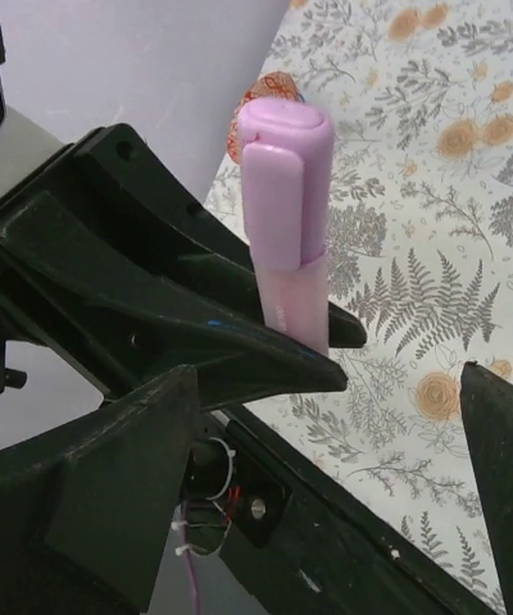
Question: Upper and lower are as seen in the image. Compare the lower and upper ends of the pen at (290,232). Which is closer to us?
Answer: Upper.

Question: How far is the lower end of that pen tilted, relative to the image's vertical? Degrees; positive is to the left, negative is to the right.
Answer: -3

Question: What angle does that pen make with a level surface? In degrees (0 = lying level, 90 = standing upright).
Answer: 46°.

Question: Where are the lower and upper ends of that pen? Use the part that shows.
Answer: (297,357) and (282,97)

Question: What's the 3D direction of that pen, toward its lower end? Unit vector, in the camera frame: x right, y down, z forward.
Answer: x=0.09, y=0.59, z=0.80

